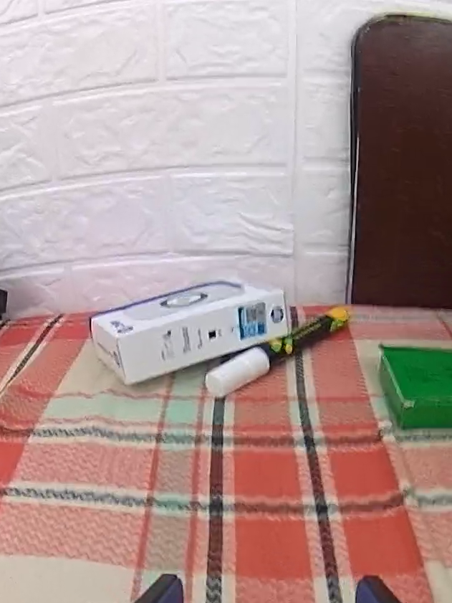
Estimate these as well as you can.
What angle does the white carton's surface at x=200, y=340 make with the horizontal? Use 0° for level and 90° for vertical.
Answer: 78°
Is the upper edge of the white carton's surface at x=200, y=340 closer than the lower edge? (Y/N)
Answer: Y
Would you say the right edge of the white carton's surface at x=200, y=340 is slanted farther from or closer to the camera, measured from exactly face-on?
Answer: Farther from the camera
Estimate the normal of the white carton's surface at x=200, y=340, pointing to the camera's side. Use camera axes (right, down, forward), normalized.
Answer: x=0.43, y=0.14, z=-0.89
